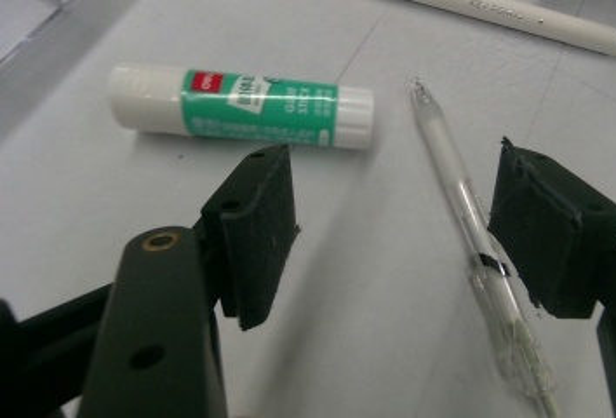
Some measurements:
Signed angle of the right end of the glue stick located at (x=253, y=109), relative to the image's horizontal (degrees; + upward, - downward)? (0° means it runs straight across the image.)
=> -6
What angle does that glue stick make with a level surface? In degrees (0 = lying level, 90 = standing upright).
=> 0°.
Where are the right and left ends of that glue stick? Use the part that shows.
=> (x=373, y=121) and (x=109, y=95)
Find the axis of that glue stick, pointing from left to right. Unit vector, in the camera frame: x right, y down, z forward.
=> [1.00, 0.08, -0.05]
